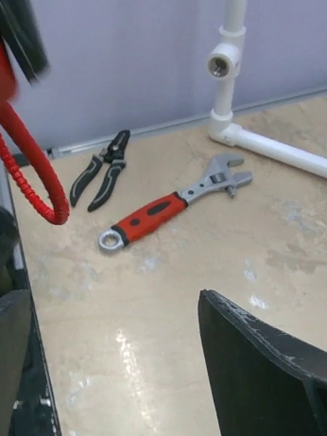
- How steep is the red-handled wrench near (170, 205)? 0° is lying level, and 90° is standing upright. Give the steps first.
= Ends: right (244, 161); left (99, 247)
Axis, left to right (right, down, forward): (0.77, -0.47, 0.44)
Up: (0.05, -0.64, -0.77)
Result: 0°.
